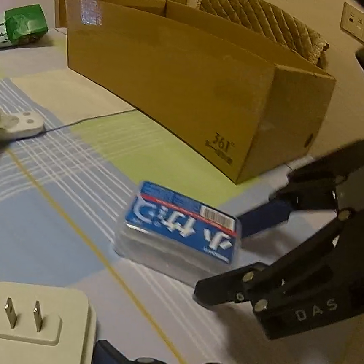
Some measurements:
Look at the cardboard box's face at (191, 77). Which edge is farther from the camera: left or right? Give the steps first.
Normal (right, down, forward): x=-0.70, y=0.28, z=-0.66
Result: the left edge
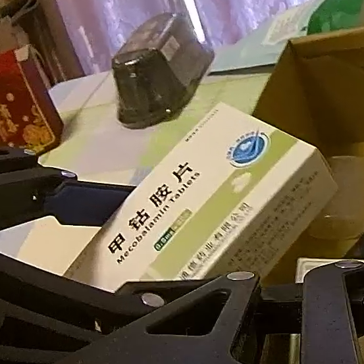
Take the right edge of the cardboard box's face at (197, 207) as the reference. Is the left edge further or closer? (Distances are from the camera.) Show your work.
Normal (right, down, forward): x=-0.54, y=-0.61, z=-0.58
Result: further
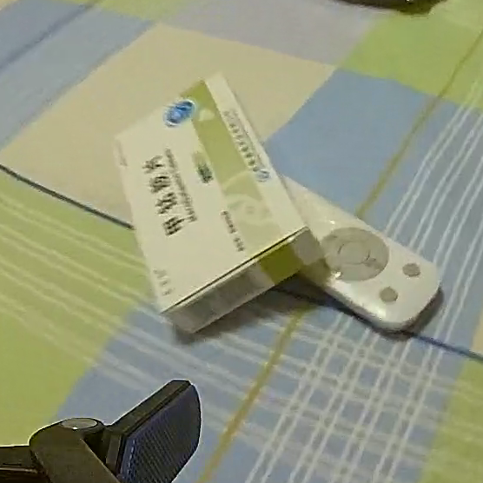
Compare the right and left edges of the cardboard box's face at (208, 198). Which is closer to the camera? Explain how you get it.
Normal (right, down, forward): x=-0.40, y=-0.51, z=-0.77
Result: the right edge
